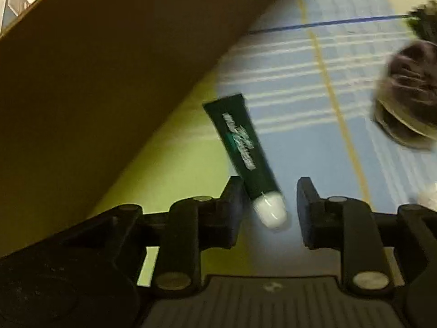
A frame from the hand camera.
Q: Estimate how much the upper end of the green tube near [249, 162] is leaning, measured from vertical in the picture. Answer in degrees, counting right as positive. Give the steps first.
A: Ends: upper [220, 97]; lower [279, 225]
Result: -25
